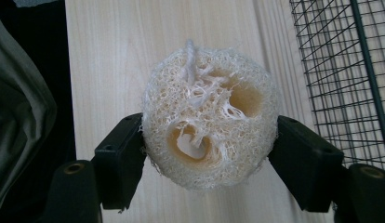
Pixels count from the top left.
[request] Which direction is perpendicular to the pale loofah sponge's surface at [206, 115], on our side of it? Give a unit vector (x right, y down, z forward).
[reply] [0.09, 0.09, -0.99]
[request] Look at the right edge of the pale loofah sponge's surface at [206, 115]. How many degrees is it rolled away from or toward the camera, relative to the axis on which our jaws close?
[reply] Away from the camera by 3°.
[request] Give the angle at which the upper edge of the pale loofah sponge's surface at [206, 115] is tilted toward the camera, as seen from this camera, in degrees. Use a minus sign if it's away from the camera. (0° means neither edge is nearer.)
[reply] 6
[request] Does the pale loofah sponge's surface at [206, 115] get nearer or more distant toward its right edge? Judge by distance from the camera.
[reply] More distant.
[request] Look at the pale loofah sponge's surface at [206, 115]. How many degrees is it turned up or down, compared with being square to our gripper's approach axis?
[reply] Up by 13°.
